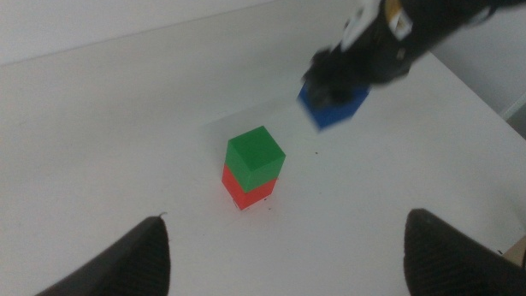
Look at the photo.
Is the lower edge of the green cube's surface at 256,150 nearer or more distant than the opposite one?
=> nearer
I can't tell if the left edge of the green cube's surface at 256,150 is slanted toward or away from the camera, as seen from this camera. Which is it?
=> toward
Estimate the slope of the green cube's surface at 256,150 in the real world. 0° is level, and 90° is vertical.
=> 6 deg
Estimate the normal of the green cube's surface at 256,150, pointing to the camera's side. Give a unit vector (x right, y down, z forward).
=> (0.18, -0.50, -0.85)
